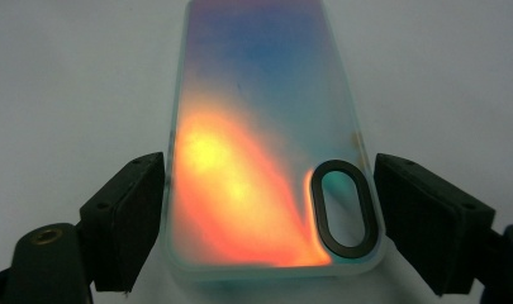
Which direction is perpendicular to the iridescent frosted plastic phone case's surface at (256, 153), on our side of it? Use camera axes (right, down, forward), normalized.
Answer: [-0.01, -0.42, -0.91]
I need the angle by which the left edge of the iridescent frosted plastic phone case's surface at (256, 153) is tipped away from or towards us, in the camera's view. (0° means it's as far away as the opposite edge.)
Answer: 0 degrees
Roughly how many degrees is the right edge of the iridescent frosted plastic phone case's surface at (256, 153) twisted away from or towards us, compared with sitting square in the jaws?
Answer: 3 degrees towards
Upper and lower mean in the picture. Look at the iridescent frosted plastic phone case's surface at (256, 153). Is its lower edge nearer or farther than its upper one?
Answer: nearer
